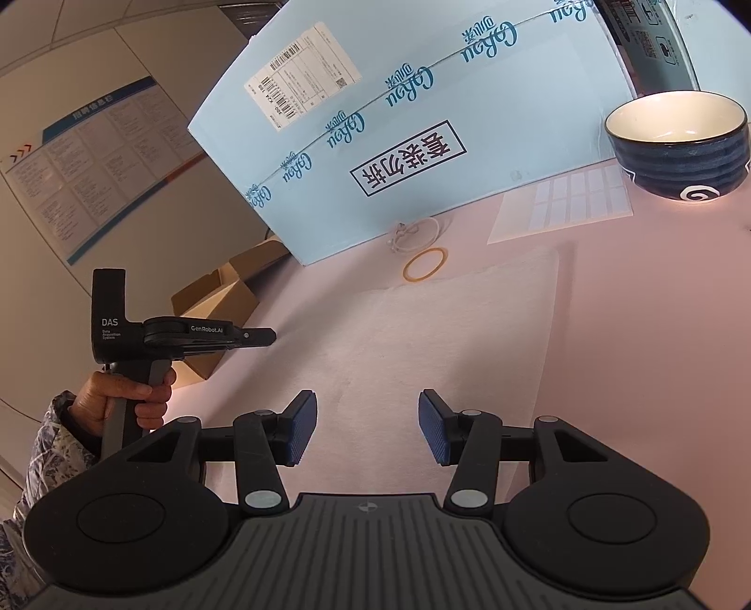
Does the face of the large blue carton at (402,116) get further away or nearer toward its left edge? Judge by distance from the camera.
Further away

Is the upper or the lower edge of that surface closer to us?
Upper

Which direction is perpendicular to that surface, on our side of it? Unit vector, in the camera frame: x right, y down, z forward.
[-0.38, 0.70, -0.61]

